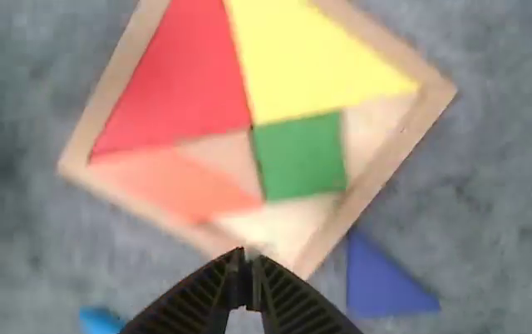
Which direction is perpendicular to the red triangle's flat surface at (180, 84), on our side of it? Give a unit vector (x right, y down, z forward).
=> x=-0.03, y=0.21, z=-0.98
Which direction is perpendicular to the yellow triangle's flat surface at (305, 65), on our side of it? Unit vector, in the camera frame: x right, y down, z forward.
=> x=0.03, y=0.23, z=-0.97
